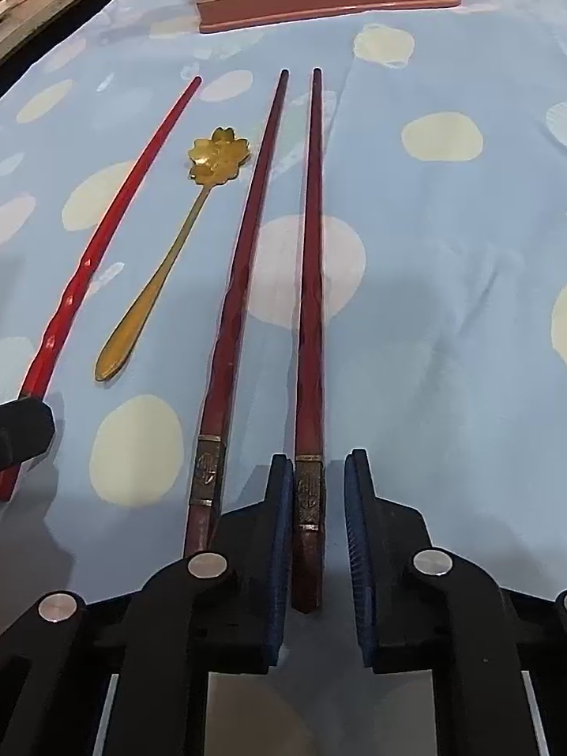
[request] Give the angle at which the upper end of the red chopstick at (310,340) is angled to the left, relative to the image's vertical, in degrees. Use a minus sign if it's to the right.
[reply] -1
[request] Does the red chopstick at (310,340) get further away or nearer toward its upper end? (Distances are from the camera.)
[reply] further away
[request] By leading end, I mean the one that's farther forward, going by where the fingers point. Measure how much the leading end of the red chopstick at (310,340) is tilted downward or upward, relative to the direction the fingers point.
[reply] 44 deg up
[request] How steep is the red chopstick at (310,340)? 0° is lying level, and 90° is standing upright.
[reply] 1 deg
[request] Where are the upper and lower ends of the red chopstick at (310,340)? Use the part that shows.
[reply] (316,69) and (308,612)
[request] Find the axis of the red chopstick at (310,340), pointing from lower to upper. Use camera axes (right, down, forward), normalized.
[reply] x=0.04, y=-0.89, z=0.46
